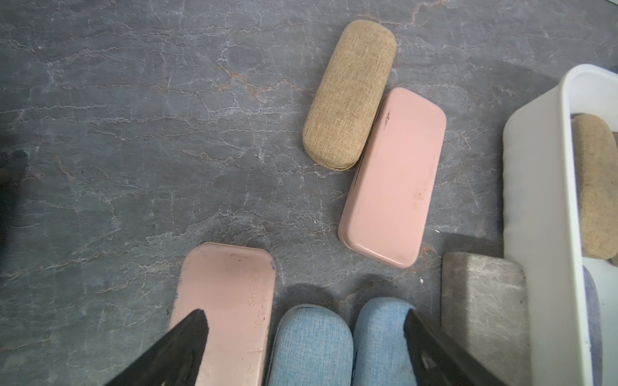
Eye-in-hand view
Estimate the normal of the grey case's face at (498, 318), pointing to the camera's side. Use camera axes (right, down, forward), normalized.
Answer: [0.18, -0.19, -0.96]
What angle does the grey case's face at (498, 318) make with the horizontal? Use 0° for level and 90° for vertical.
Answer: 1°
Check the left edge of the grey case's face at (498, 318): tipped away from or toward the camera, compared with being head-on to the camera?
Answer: toward the camera
